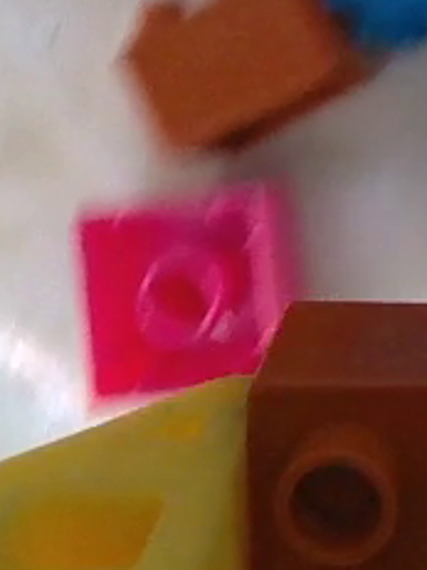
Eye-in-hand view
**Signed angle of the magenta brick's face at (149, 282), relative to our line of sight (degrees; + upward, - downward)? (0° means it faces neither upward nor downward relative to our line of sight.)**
-11

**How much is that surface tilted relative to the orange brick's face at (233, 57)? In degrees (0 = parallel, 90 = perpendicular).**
7°

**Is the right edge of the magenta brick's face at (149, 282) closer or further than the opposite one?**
closer

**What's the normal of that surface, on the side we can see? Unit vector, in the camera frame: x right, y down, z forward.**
(-0.22, 0.19, -0.96)

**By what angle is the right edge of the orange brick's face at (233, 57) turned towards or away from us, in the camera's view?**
18° towards

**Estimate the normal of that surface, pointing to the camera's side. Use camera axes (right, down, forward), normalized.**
(-0.33, 0.13, -0.93)

